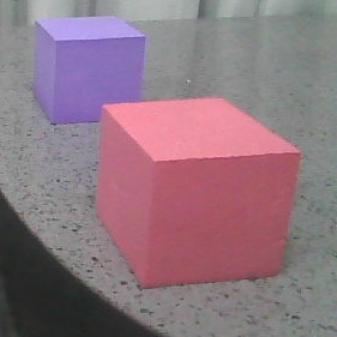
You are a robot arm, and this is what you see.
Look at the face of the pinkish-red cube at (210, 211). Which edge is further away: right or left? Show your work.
Normal (right, down, forward): x=0.38, y=0.46, z=-0.80
Result: Right.
